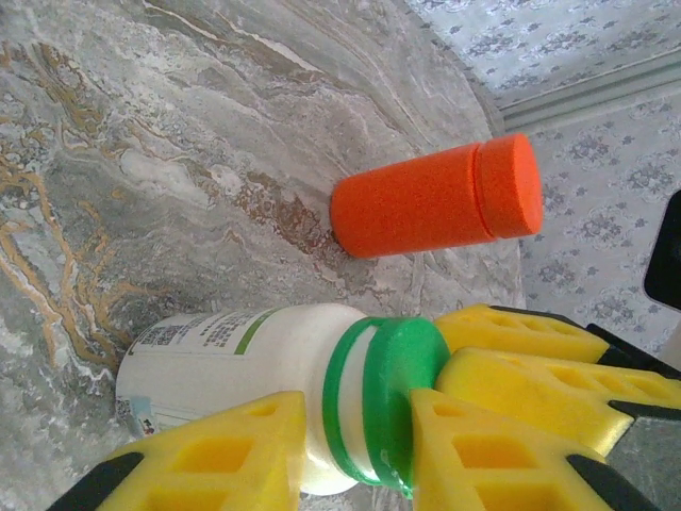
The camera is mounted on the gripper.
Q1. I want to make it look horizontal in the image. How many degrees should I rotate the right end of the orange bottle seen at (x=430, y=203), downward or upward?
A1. turn it 12 degrees down

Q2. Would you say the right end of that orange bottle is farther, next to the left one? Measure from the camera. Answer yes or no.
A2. no

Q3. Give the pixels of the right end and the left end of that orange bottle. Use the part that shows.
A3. (x=540, y=180) and (x=331, y=223)

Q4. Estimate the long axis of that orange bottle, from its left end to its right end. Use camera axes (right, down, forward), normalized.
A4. (0.78, -0.11, -0.62)

